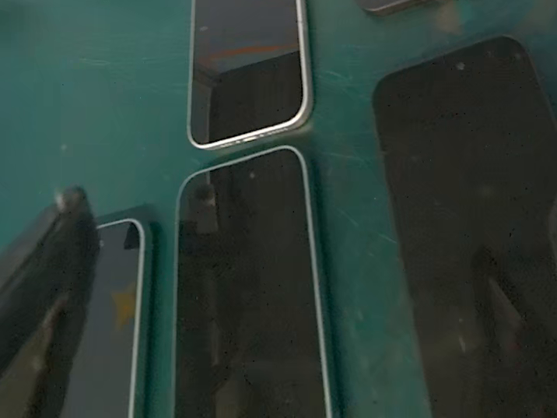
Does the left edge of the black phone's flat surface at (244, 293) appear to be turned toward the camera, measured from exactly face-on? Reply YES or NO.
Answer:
NO
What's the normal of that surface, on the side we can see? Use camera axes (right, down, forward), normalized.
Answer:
(-0.51, -0.09, -0.85)
